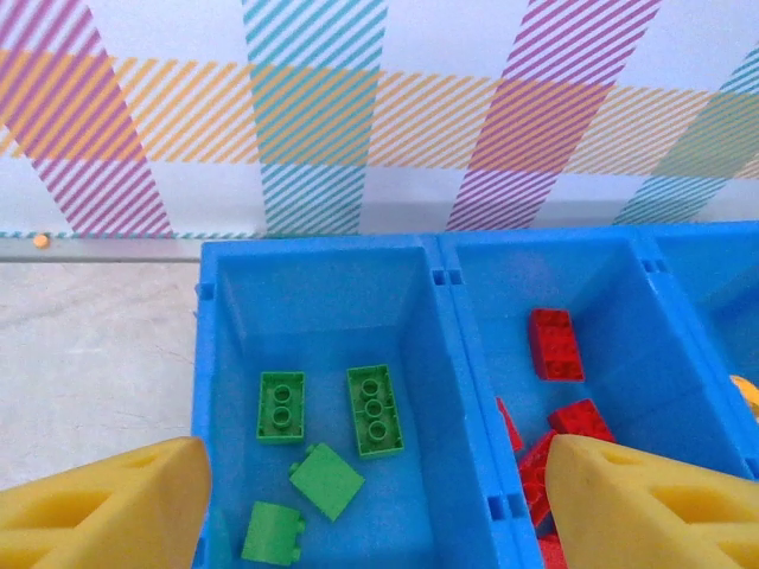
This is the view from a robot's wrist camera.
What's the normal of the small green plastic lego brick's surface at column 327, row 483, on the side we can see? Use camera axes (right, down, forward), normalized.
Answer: x=0.14, y=-0.51, z=-0.85
